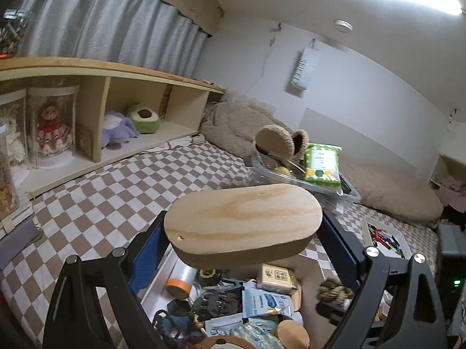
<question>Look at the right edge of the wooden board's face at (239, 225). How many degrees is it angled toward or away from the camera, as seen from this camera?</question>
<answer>Away by 1°</answer>
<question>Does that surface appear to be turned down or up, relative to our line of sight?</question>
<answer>Up</answer>
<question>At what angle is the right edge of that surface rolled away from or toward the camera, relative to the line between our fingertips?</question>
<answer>Away by 1°</answer>
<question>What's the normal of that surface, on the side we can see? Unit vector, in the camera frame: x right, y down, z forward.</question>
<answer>x=0.00, y=-0.73, z=-0.69</answer>
